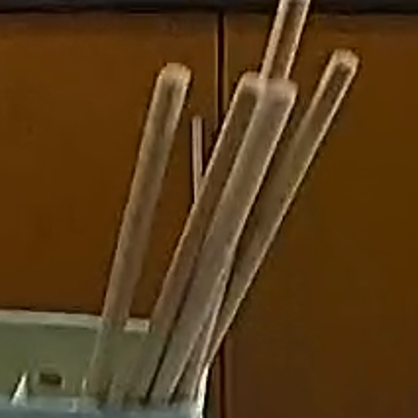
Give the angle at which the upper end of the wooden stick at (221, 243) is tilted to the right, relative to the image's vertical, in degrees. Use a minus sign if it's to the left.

20

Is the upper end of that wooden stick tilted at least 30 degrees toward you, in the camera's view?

yes

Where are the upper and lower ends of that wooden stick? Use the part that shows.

(281, 78) and (162, 408)

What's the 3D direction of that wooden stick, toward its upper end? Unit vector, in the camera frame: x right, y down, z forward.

x=0.26, y=-0.76, z=-0.59

